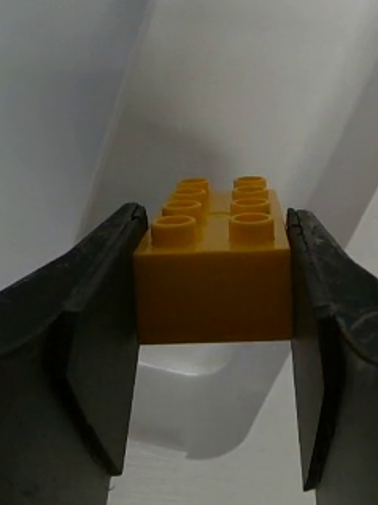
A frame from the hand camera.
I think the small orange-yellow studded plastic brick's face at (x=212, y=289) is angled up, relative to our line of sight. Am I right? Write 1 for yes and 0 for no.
0
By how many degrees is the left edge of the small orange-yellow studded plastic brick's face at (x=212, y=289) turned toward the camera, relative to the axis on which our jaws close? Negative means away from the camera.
0
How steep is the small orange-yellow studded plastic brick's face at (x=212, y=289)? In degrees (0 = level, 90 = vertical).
18 deg
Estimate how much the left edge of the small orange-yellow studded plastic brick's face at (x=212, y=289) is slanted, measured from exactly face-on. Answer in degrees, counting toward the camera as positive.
-3
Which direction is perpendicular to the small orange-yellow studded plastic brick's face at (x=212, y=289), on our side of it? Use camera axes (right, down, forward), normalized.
[-0.09, 0.28, -0.95]
